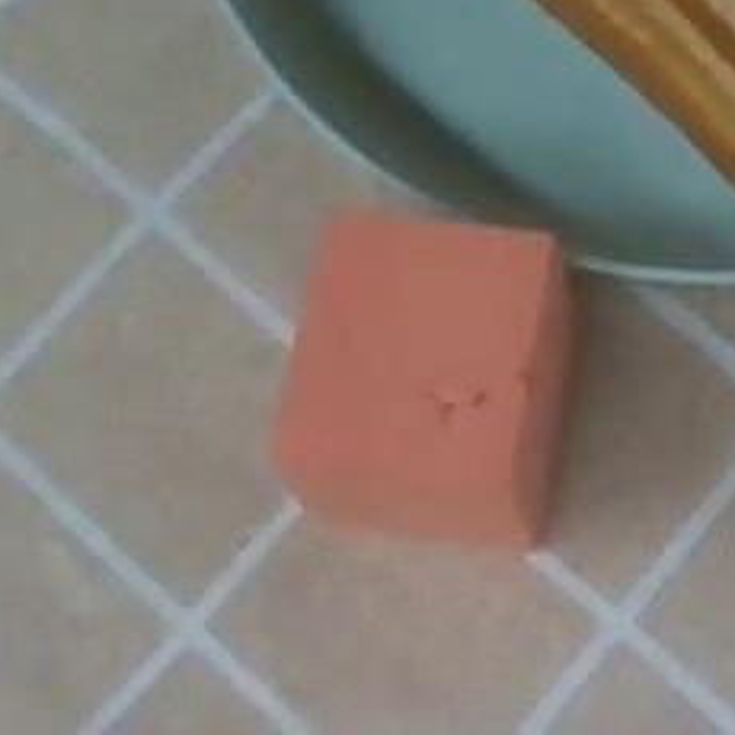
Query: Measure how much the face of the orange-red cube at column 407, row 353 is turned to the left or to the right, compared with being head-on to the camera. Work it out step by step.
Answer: Normal (right, down, forward): [-0.18, -0.33, -0.93]
Result: 10° left.
